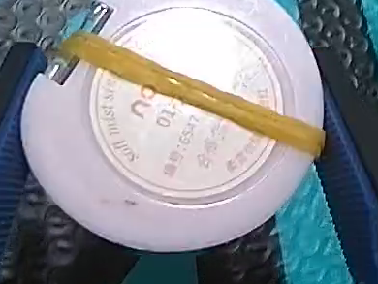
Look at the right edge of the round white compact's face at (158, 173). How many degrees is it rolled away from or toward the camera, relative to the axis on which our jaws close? 6° away.
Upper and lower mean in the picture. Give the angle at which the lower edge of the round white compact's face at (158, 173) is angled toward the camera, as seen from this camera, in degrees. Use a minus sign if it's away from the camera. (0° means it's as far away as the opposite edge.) 8
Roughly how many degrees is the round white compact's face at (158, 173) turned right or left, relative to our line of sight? 6° right.
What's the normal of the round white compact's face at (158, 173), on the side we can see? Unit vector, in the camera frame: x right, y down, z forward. [0.15, -0.20, -0.97]
